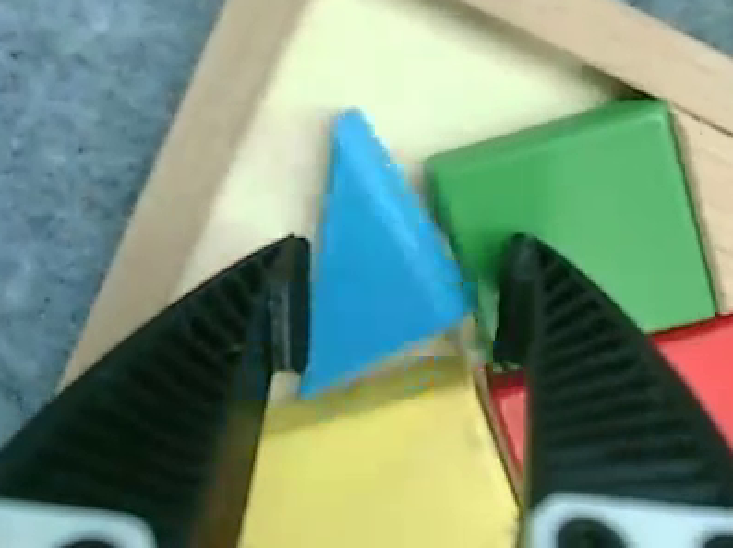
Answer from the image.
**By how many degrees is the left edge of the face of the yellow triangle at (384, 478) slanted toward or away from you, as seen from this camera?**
2 deg away

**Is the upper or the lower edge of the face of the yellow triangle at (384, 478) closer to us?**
upper

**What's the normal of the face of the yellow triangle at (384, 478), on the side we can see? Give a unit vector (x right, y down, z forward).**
x=-0.05, y=0.44, z=-0.89

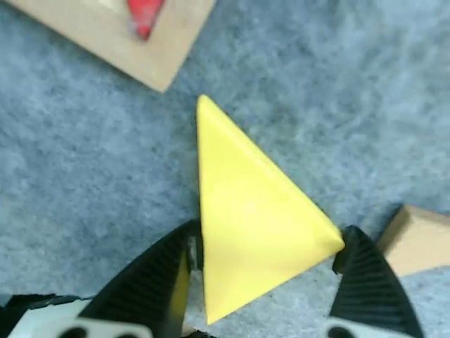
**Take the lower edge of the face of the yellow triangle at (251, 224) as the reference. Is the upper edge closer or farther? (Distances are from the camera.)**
closer

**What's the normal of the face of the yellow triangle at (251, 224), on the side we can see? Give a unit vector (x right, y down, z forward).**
x=-0.09, y=0.46, z=-0.88

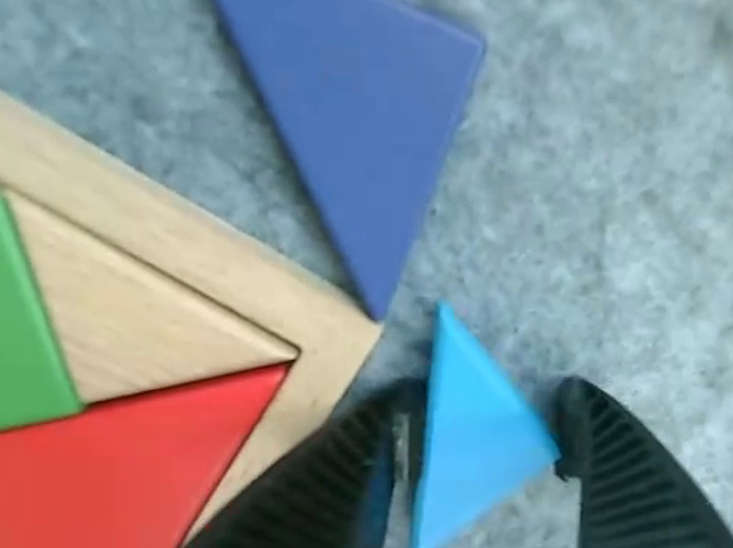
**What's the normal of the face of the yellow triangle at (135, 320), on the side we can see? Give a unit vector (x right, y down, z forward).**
x=-0.06, y=0.20, z=-0.98

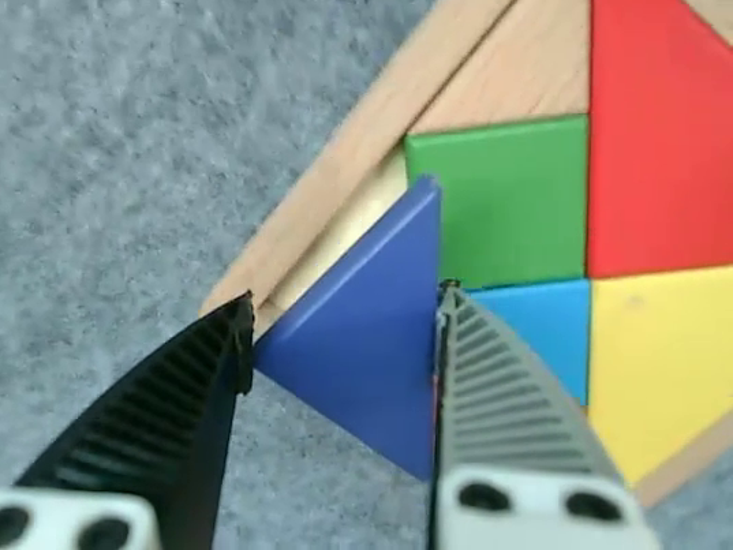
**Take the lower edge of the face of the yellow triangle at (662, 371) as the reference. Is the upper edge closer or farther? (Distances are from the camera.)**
closer

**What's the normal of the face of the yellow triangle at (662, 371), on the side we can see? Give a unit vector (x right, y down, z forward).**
x=0.05, y=0.45, z=-0.89

